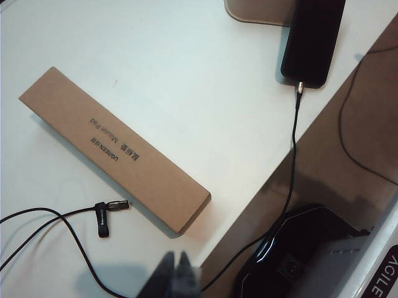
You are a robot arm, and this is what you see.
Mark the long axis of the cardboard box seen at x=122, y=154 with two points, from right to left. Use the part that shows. x=197, y=215 and x=35, y=81
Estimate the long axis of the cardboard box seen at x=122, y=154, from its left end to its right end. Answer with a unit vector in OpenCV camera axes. (0.77, 0.61, -0.18)
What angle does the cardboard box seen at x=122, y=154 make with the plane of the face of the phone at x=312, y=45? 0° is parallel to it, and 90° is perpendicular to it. 20 deg
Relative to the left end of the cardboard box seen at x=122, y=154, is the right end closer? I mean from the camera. yes
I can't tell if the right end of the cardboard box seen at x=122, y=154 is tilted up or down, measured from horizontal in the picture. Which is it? down
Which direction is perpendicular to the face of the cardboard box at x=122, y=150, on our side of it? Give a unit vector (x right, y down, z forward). (0.00, -0.28, -0.96)
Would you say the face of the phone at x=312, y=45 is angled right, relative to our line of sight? yes
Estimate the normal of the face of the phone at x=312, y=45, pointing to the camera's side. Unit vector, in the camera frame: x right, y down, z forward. (0.18, 0.05, -0.98)
